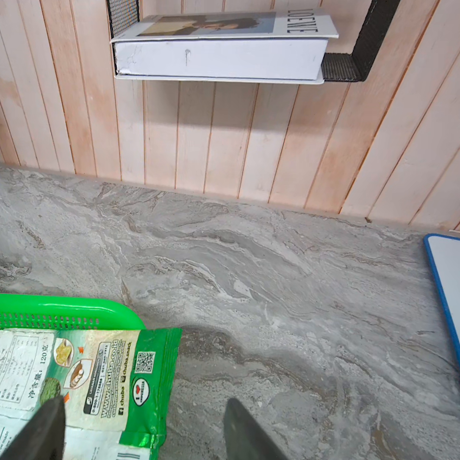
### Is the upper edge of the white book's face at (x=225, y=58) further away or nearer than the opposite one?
nearer

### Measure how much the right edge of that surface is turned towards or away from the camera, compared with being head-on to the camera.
towards the camera by 6°

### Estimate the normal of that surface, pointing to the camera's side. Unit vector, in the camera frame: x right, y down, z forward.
[-0.11, 0.64, -0.76]

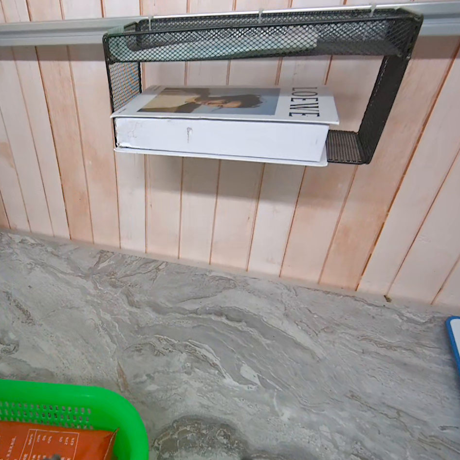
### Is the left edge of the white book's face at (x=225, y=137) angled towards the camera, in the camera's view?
no

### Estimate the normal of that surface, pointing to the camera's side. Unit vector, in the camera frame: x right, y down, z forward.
[-0.13, 0.47, -0.87]

